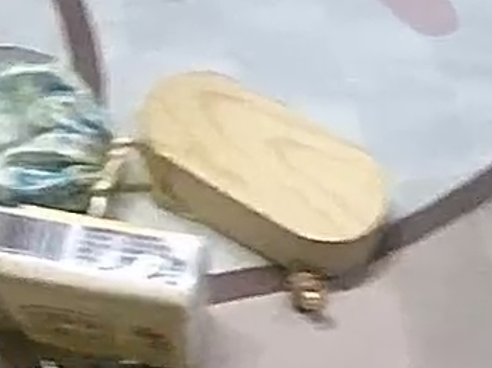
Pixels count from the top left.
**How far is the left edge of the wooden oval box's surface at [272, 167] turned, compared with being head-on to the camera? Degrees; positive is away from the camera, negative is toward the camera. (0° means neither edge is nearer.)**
-4

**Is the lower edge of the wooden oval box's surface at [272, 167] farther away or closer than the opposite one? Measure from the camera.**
Closer.

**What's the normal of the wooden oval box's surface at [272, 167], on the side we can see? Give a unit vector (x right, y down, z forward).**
[0.04, -0.55, -0.83]

